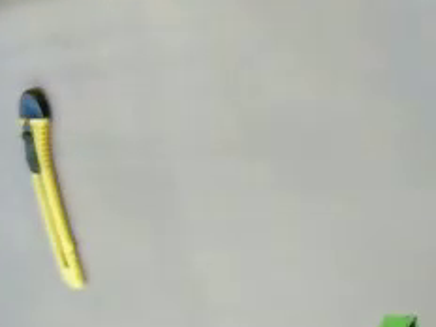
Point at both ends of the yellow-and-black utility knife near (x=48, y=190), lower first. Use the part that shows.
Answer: (x=76, y=290) and (x=28, y=89)
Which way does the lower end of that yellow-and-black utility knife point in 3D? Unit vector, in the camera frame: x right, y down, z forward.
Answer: [0.15, 0.94, 0.31]
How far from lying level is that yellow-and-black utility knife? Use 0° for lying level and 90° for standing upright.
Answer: 1°.
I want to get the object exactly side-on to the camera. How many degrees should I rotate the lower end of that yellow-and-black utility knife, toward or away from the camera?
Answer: Turn it 18° toward the camera.
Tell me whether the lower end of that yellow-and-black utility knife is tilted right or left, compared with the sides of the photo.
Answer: Right.
